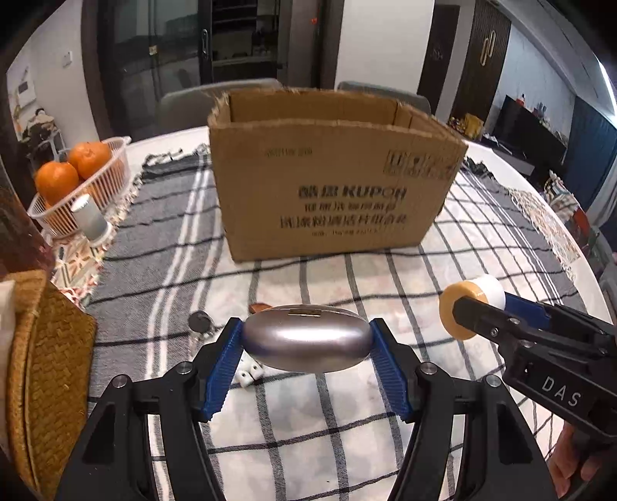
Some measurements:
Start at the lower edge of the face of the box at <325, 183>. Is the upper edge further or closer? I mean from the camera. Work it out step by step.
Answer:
Normal (right, down, forward): (0.17, 0.76, -0.63)
Result: Closer.
